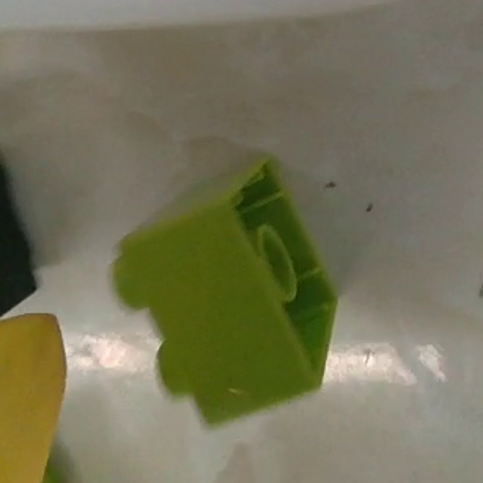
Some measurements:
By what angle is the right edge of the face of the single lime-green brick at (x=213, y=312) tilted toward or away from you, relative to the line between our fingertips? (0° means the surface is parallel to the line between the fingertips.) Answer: toward by 11°
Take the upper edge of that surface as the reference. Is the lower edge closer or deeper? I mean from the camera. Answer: deeper
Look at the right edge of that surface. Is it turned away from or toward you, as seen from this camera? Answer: toward
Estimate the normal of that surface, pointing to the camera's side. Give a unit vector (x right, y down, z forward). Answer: x=-0.24, y=0.31, z=-0.92
